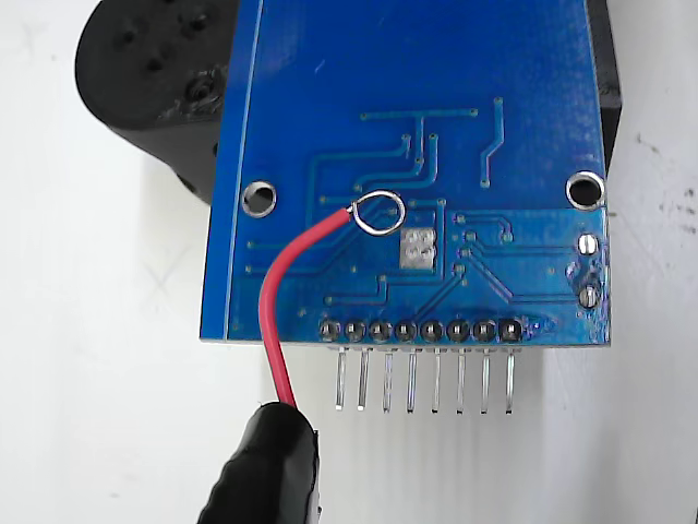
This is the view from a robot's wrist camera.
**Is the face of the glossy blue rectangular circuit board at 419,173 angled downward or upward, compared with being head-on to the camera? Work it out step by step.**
Normal (right, down, forward): (-0.19, -0.28, -0.94)
Result: up

